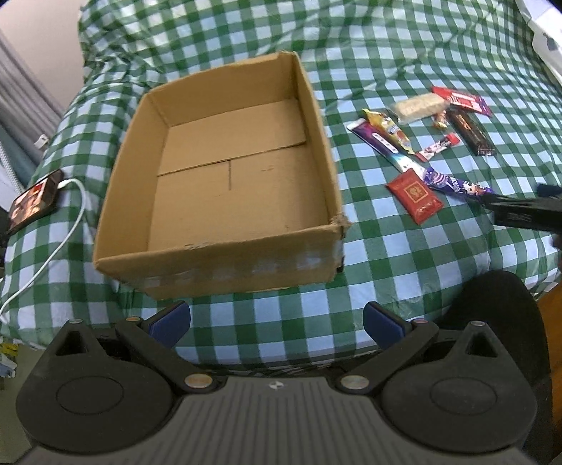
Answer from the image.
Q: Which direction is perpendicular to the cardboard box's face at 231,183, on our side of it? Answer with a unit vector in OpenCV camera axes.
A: [-0.16, -0.41, -0.90]
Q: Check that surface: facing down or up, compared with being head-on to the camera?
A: up
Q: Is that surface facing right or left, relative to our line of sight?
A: left
